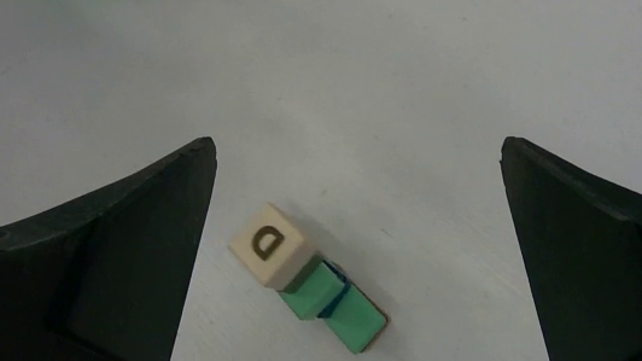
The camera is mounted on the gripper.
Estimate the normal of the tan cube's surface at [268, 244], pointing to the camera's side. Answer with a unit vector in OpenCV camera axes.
x=-0.23, y=-0.22, z=-0.95
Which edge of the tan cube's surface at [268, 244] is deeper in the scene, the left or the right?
Left.
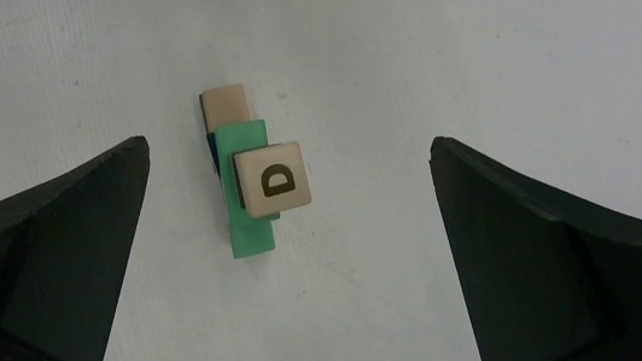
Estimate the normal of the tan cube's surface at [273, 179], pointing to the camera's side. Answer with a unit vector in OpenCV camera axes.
x=0.22, y=0.10, z=-0.97
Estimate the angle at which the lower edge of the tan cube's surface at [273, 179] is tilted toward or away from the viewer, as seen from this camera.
Away by 6°.
